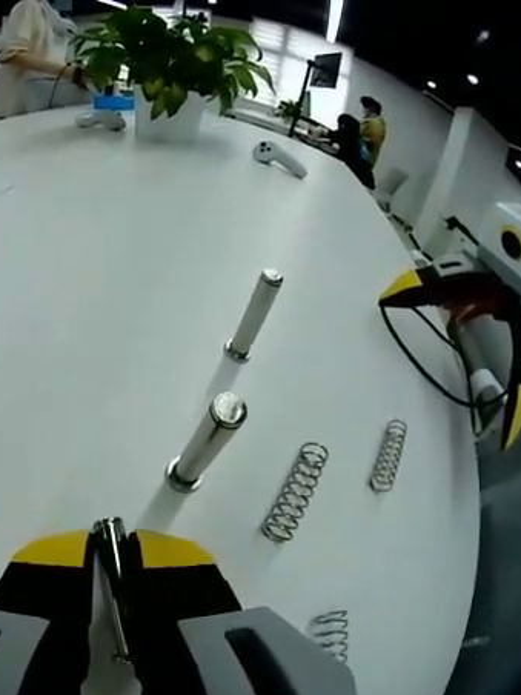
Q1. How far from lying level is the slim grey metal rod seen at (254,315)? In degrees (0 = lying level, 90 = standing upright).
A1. 89°

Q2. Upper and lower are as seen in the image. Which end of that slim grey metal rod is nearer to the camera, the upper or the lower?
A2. Upper

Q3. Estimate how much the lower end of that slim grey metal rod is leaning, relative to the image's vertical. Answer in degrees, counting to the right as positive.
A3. -25

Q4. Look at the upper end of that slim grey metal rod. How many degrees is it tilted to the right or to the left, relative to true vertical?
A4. 0°

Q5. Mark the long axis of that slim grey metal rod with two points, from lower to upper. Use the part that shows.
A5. (233,359) and (274,270)

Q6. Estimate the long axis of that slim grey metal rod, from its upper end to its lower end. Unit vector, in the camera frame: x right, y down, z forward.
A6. x=-0.38, y=0.65, z=0.66

